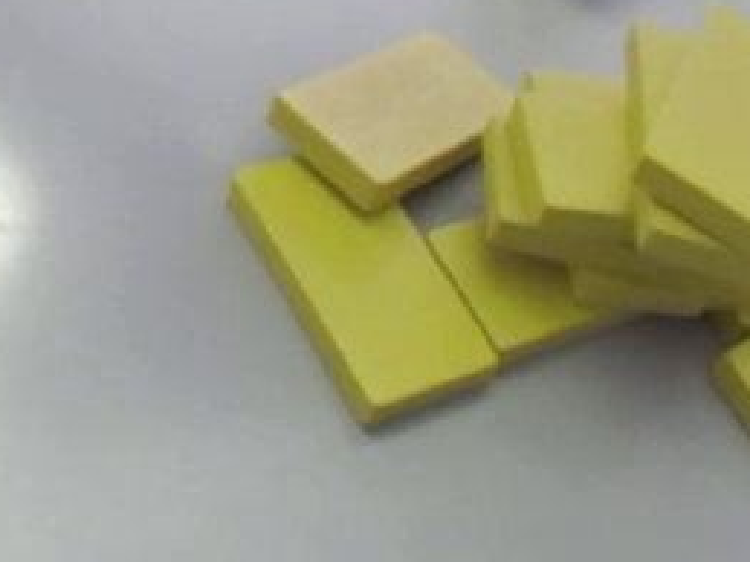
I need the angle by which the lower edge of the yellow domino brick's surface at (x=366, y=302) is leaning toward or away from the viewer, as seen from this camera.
35° toward the viewer
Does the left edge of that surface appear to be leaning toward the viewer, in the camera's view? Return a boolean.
True
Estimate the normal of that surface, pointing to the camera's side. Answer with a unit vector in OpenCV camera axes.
(0.20, -0.58, -0.79)
